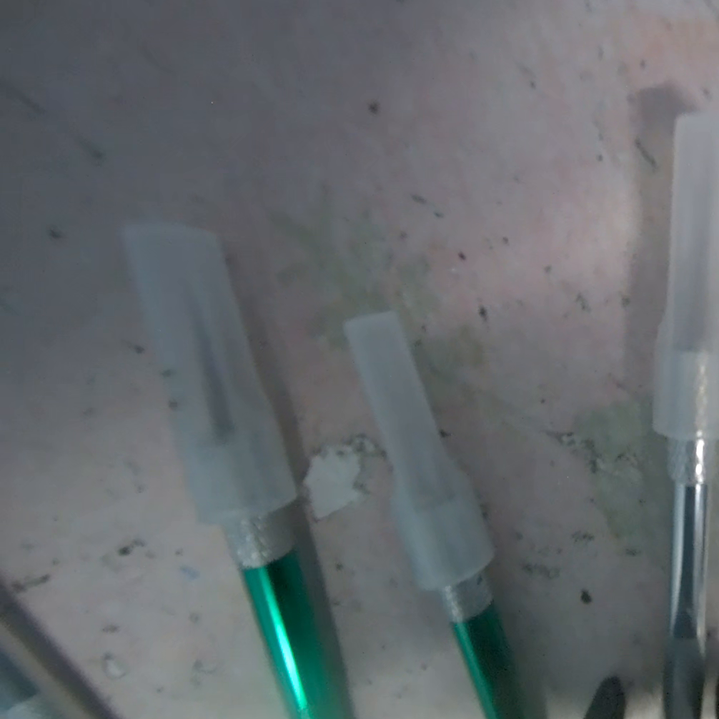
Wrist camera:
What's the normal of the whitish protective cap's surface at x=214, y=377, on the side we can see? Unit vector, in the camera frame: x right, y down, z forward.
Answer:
[-0.45, 0.17, -0.88]
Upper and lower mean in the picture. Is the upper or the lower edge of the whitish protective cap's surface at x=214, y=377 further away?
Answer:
lower
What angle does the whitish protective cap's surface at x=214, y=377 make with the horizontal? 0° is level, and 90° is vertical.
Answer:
3°
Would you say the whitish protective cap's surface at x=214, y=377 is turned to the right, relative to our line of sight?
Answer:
no
